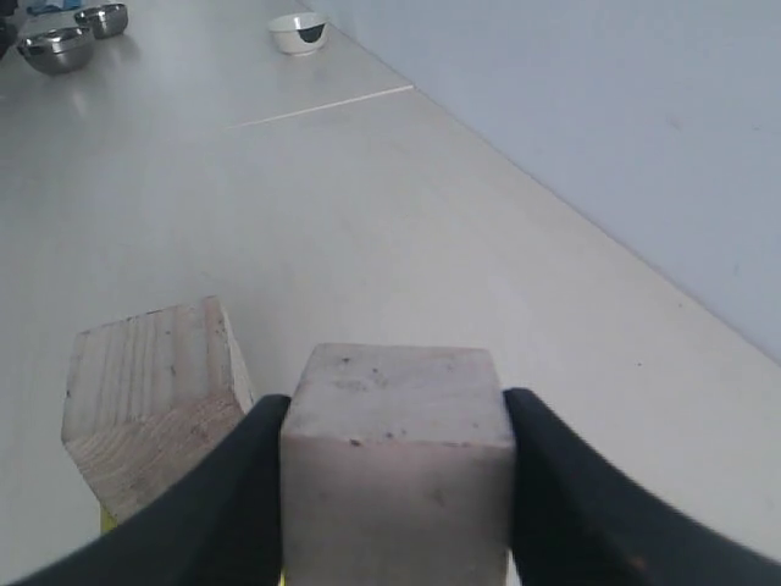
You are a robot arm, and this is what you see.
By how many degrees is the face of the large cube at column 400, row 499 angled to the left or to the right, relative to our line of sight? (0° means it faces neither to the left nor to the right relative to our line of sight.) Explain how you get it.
Normal (right, down, forward): x=-0.05, y=0.24, z=-0.97
Result: to the left by 2°
